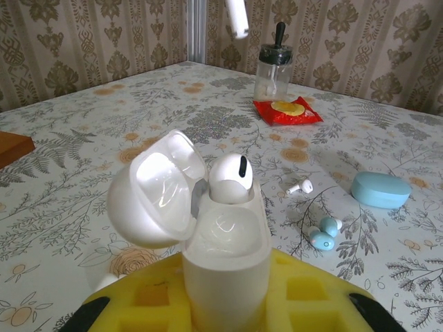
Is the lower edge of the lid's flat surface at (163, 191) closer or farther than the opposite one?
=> Closer
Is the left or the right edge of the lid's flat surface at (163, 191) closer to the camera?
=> Left
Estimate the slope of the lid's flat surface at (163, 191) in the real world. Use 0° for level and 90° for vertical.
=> 39°
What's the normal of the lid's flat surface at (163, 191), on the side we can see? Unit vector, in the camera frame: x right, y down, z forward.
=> (0.63, -0.47, -0.62)
